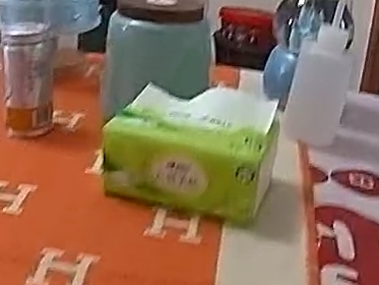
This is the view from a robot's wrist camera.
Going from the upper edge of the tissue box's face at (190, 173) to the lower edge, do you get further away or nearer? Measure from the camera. Further away.
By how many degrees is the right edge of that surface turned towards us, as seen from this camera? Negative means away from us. 18
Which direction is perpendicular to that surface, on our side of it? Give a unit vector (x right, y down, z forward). (-0.28, 0.33, -0.90)
